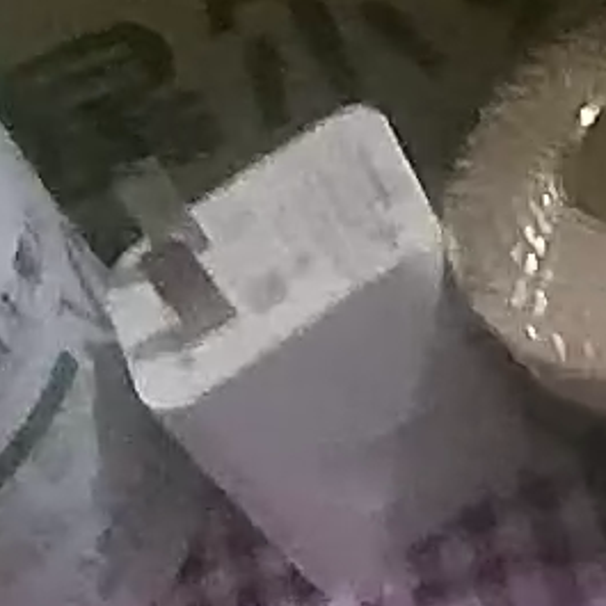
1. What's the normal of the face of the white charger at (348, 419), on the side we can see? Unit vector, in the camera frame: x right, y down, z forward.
x=0.27, y=0.63, z=-0.73
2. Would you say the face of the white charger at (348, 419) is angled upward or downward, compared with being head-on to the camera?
down
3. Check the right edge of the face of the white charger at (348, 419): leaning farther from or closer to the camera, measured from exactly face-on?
farther
